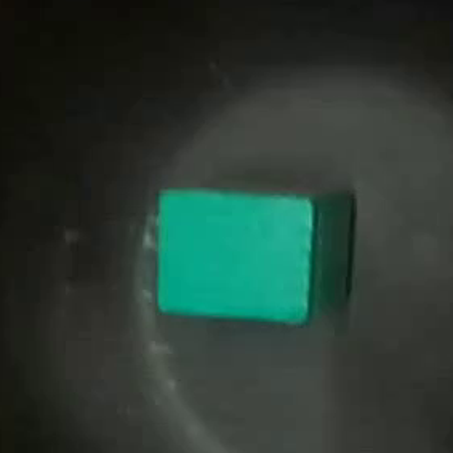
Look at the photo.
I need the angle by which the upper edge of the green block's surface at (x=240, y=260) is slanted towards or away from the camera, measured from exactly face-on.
towards the camera by 7 deg
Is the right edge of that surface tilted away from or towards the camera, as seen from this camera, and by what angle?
towards the camera by 17 deg
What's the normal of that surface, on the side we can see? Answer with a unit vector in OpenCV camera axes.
(-0.30, 0.09, -0.95)
